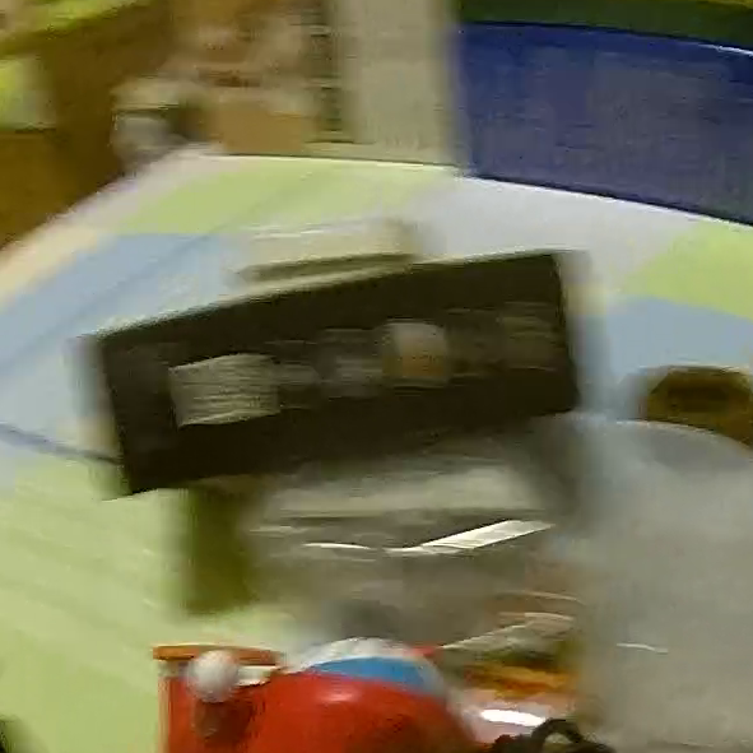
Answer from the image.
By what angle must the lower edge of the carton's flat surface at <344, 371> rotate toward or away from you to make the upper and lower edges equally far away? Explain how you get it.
Normal (right, down, forward): (0.02, -0.09, -1.00)
Result: turn it away from me by 5°
